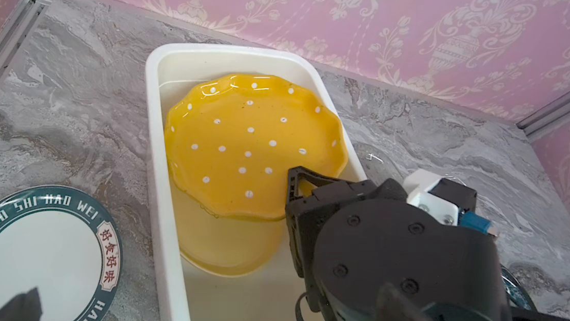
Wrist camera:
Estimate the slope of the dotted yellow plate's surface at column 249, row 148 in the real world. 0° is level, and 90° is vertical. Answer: 21°
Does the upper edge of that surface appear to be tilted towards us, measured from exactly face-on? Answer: no
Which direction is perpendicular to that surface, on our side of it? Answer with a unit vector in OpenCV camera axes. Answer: (0.09, -0.58, -0.81)
